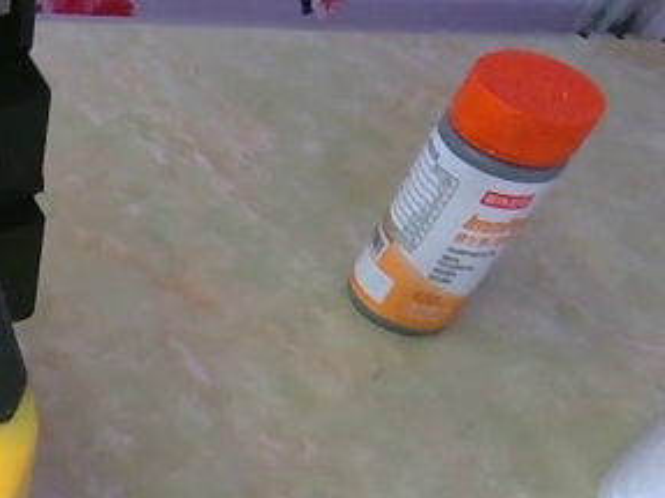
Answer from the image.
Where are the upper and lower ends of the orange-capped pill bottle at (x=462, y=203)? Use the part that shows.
(x=560, y=61) and (x=379, y=323)
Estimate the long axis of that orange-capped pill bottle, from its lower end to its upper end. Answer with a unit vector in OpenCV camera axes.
[0.40, -0.77, -0.50]
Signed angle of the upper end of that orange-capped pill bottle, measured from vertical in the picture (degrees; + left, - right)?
-35
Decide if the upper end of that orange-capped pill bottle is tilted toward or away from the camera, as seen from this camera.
toward
